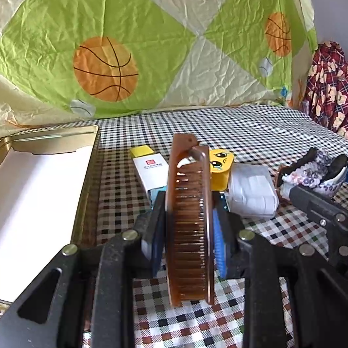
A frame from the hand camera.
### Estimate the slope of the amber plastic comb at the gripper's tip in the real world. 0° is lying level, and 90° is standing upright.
40 degrees

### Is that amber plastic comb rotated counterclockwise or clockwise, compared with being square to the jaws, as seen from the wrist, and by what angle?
2 degrees counterclockwise

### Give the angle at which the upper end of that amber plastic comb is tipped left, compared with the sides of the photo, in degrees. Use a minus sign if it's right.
2

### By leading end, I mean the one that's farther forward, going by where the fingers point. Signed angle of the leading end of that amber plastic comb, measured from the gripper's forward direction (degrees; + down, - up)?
-51

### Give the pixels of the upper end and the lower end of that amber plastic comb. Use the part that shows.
column 187, row 133 and column 193, row 306

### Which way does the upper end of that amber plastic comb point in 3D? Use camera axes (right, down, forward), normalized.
[-0.01, -0.96, 0.27]

